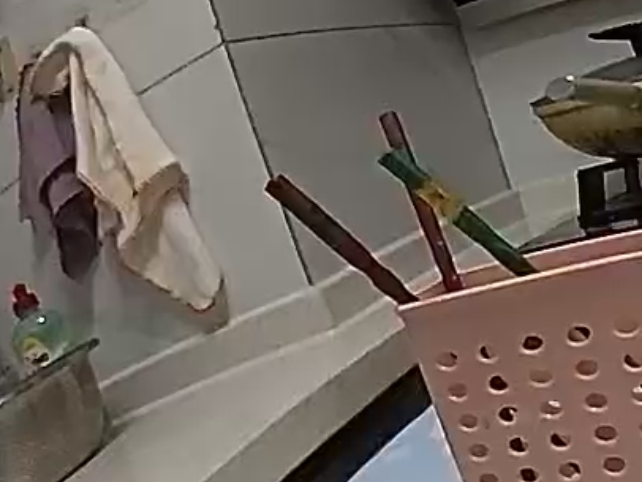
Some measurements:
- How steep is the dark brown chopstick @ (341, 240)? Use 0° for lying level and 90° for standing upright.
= 64°.
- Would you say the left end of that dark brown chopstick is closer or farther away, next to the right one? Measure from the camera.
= Closer.
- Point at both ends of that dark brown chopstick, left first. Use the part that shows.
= (270, 178) and (412, 303)
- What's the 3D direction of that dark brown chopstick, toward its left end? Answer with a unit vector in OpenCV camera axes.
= [-0.72, -0.68, -0.15]
